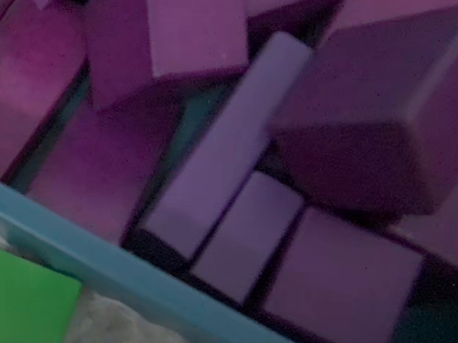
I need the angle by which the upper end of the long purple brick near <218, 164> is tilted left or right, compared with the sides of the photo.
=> 31 deg right
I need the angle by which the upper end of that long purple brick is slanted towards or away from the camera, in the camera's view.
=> 29 deg away
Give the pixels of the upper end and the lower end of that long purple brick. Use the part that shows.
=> <295, 38> and <156, 266>
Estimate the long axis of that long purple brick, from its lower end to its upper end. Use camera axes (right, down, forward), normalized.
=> x=0.43, y=-0.78, z=0.46
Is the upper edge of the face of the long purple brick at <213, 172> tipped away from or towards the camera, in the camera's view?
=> Away
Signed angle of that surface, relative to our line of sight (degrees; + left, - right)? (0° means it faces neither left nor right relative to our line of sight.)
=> -21
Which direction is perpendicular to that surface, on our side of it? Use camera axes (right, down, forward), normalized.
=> x=0.36, y=-0.32, z=-0.88
